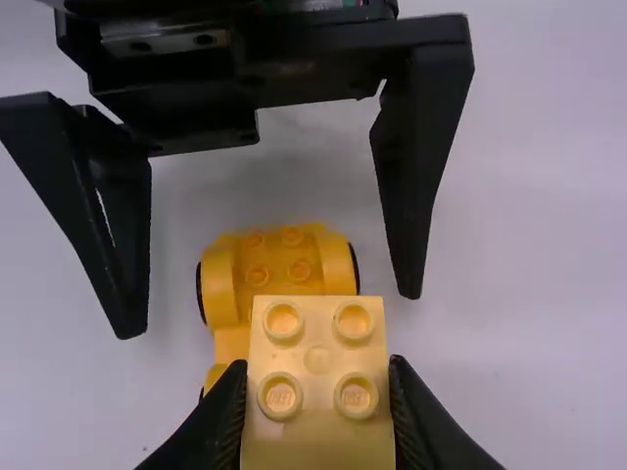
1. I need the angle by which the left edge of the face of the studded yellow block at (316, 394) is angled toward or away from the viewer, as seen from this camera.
3° toward
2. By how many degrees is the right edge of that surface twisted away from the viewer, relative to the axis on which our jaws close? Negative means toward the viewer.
4
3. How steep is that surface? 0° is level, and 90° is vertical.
5°
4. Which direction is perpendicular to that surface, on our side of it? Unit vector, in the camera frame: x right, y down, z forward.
[0.05, -0.44, -0.89]
